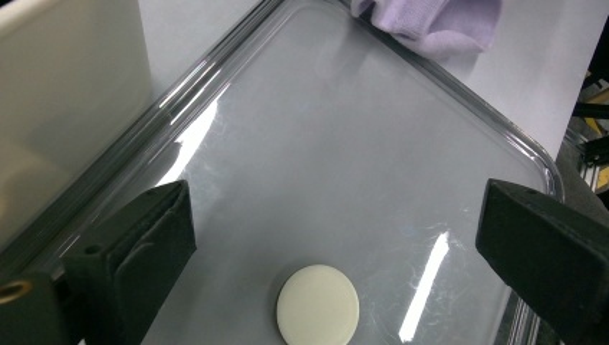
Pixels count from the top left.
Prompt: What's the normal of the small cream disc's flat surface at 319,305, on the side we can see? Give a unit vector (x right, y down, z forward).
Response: x=0.30, y=-0.27, z=-0.92

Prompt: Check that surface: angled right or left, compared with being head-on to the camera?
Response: right

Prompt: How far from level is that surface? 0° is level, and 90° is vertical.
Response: 1 degree

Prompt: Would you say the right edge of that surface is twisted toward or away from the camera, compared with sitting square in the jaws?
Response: away from the camera

